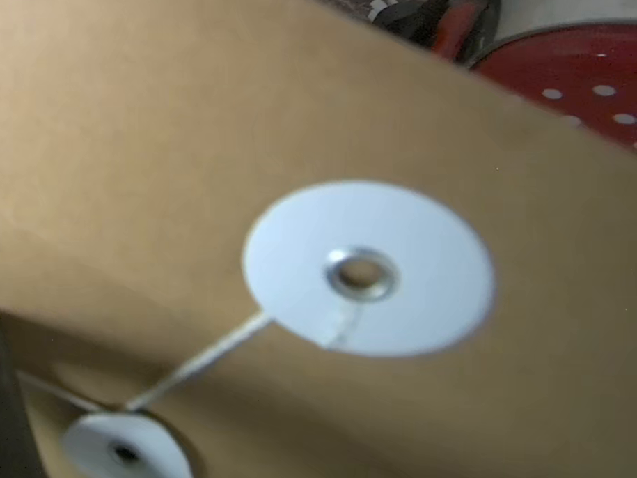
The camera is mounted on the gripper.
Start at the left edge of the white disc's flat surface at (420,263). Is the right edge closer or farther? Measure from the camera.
farther
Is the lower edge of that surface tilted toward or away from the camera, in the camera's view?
away from the camera
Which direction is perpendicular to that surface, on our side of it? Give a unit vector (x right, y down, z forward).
(0.12, 0.54, -0.83)
